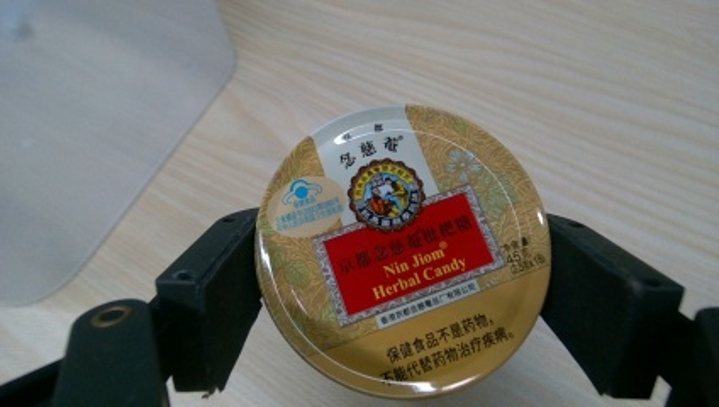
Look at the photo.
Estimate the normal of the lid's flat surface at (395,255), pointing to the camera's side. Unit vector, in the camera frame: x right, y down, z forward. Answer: [0.01, -0.23, -0.97]
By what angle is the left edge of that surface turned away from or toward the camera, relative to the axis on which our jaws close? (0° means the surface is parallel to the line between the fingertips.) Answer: 0°
